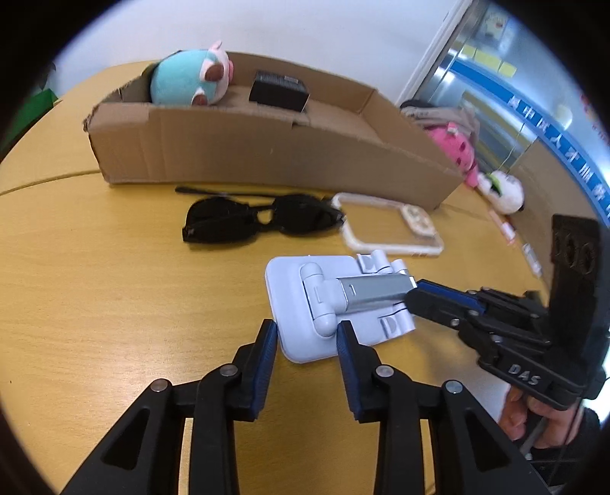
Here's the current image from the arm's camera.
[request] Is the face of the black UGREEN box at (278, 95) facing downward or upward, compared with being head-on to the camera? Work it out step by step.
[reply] Normal (right, down, forward): (0.15, 0.77, -0.61)
Result: down
